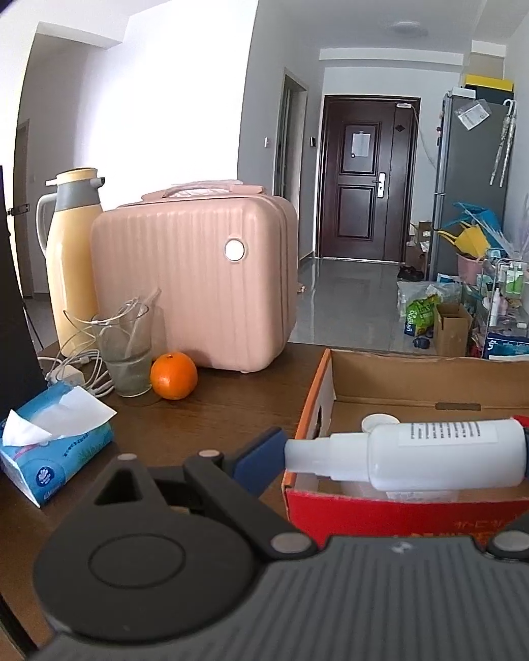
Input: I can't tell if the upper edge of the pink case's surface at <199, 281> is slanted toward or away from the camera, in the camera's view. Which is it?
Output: toward
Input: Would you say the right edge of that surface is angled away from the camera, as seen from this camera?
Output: nope
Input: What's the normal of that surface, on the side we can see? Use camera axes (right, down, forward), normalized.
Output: x=-0.29, y=0.39, z=-0.87
